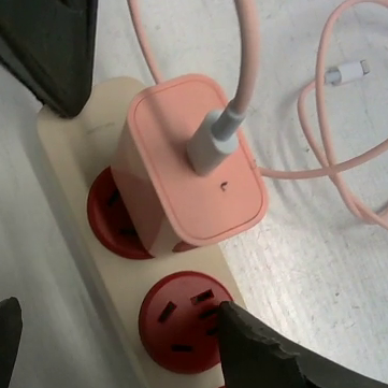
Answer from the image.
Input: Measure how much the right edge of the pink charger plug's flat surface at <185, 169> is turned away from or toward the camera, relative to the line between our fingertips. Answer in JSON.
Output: {"direction": "away", "degrees": 8}
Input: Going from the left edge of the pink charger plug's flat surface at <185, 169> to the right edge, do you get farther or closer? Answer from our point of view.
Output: farther
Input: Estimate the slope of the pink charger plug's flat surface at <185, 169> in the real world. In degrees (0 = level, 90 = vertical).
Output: 2 degrees
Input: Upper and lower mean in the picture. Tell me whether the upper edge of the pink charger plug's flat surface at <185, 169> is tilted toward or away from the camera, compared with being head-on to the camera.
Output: away
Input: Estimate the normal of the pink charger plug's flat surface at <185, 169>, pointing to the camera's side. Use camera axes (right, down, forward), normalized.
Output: x=0.27, y=-0.21, z=-0.94
